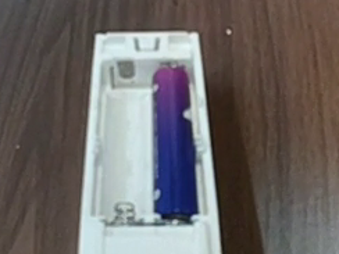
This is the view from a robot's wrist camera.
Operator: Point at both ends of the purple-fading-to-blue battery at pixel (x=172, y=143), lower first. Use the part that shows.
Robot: (x=177, y=220) and (x=167, y=65)
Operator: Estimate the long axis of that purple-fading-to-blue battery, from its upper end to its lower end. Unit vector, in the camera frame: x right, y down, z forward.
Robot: x=0.05, y=0.81, z=-0.59
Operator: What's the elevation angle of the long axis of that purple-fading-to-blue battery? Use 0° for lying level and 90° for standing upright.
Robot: 5°.
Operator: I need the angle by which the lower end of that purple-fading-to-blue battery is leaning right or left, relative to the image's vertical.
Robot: 4° right.
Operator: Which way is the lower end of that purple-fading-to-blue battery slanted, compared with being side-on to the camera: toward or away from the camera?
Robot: Toward the camera.
